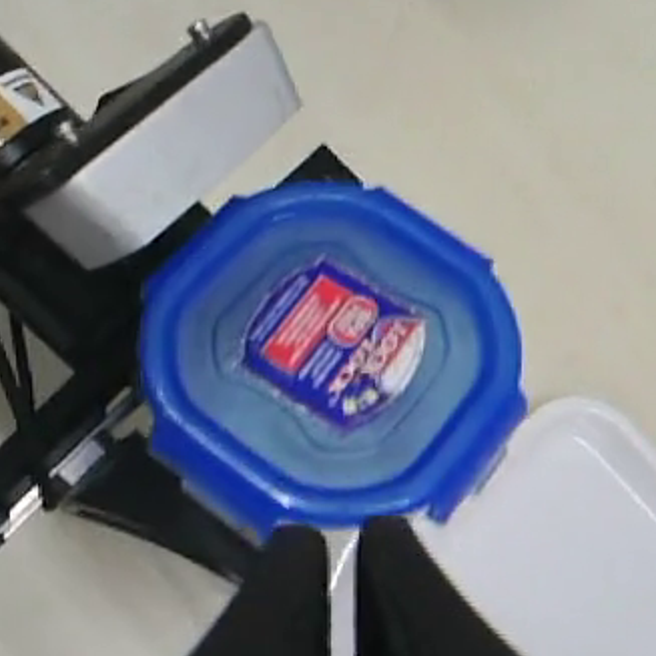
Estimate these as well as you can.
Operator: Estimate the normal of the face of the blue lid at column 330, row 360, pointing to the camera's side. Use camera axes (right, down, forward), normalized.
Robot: x=0.08, y=-0.41, z=-0.91
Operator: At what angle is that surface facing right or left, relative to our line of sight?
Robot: 5 deg right
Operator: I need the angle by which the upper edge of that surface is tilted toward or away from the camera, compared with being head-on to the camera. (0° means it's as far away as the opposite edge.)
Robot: 23 deg away
